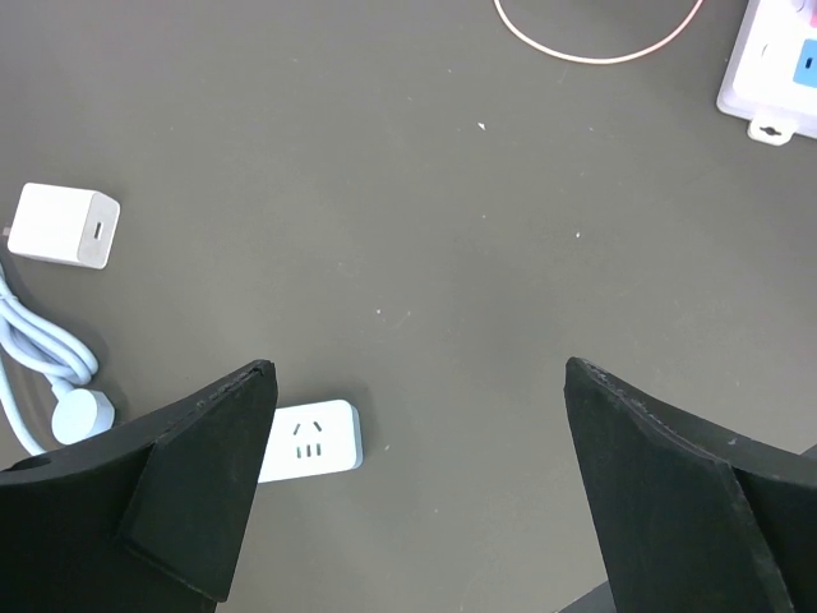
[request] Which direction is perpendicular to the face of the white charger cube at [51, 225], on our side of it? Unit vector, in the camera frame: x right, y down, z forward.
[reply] (-0.09, -0.15, -0.98)
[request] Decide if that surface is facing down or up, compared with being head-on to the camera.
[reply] Up
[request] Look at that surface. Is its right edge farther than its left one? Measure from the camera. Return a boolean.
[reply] False
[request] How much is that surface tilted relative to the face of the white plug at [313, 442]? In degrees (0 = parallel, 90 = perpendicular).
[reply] 7°
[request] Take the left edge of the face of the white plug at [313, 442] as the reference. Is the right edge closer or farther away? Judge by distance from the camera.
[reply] Closer
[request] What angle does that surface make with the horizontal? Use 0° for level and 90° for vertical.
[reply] 7°
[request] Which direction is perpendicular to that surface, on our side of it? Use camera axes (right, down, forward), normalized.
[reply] (-0.11, -0.28, -0.95)
